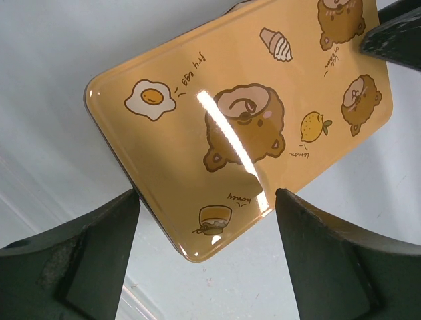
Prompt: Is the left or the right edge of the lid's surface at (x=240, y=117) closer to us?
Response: left

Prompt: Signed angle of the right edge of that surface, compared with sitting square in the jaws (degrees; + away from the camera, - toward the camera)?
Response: 25

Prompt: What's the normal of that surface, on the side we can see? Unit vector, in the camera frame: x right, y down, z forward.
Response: x=0.42, y=0.20, z=-0.89

